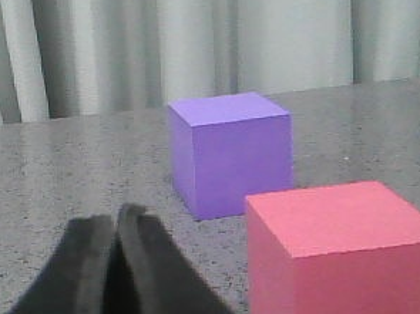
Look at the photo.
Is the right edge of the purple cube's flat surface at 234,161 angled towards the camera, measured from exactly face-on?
no
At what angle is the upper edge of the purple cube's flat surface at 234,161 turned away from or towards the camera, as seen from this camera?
towards the camera by 19 degrees
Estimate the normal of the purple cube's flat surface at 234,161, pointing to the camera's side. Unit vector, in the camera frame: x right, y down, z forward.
x=0.27, y=0.31, z=-0.91
